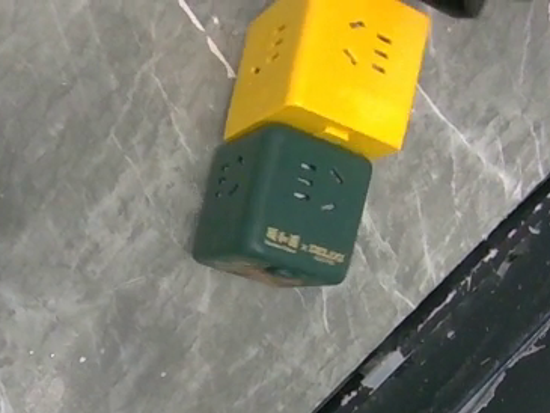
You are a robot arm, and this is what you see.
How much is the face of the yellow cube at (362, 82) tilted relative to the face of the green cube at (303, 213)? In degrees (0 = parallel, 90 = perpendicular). 2°.
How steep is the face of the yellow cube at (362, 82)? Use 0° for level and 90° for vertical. 2°.
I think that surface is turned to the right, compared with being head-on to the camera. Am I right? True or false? True.
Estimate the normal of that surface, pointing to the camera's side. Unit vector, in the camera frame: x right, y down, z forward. x=0.50, y=-0.04, z=-0.87
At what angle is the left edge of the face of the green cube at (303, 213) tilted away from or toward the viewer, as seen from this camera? 34° toward the viewer.
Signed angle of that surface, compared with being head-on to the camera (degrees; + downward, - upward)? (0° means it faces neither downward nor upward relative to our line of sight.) -2
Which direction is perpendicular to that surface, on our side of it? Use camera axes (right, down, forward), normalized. x=0.53, y=-0.05, z=-0.85
